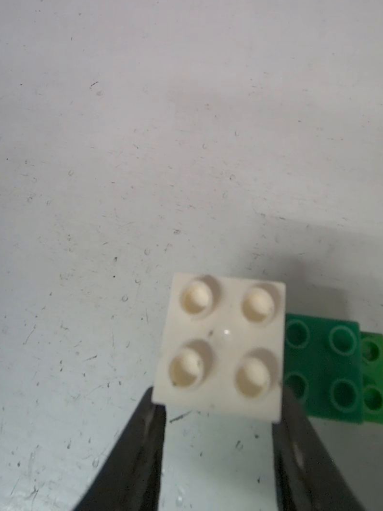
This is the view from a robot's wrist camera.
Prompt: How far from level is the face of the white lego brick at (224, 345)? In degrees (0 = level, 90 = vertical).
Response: 1 deg

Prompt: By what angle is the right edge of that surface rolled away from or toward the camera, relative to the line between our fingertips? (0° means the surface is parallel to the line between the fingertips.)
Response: toward by 5 deg

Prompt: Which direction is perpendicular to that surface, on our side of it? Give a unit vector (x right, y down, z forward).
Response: (-0.16, -0.31, -0.94)

